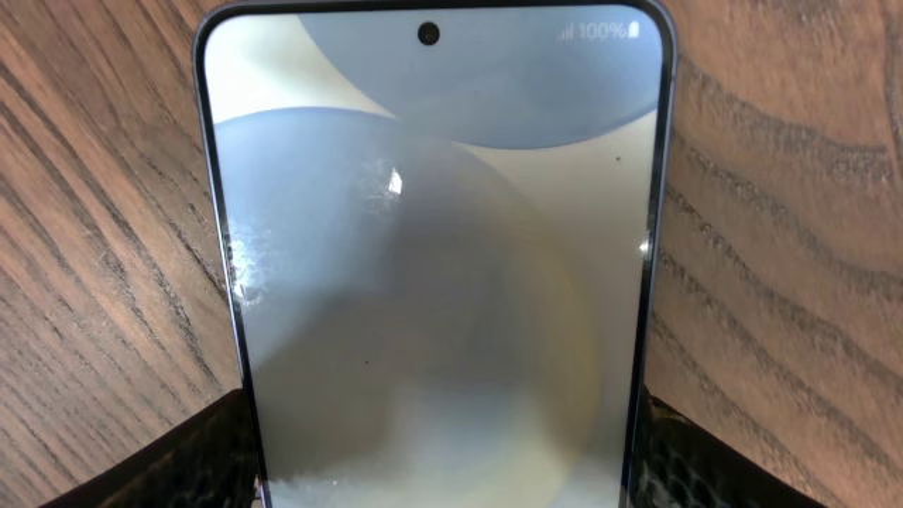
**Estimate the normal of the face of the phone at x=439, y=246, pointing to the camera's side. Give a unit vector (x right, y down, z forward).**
x=-0.03, y=0.26, z=-0.96

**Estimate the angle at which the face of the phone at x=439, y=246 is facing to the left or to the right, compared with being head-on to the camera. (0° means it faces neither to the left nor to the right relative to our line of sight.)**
3 degrees to the left.

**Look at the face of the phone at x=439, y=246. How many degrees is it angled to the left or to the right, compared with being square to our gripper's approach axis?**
1 degree to the left.

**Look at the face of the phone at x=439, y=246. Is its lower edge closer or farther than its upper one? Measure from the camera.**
Farther.

